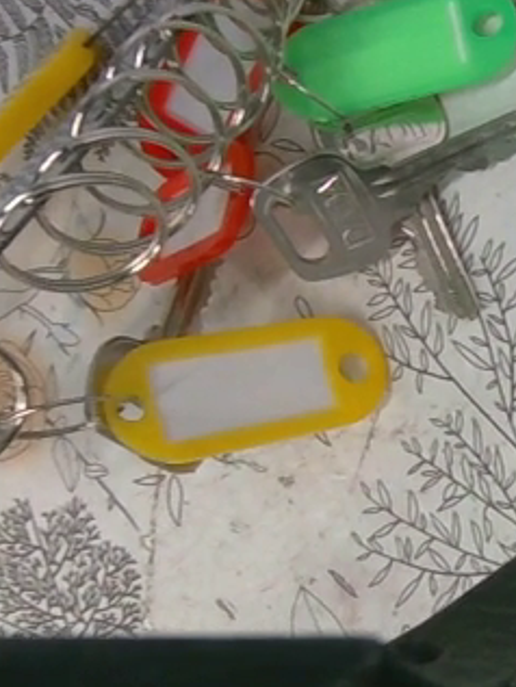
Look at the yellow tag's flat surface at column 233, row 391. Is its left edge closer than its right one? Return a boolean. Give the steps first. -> Normal (right, down, forward): [0.27, -0.23, -0.93]
Result: true
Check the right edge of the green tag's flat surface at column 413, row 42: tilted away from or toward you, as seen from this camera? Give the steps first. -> Normal (right, down, forward): [-0.45, -0.14, -0.88]
Result: toward
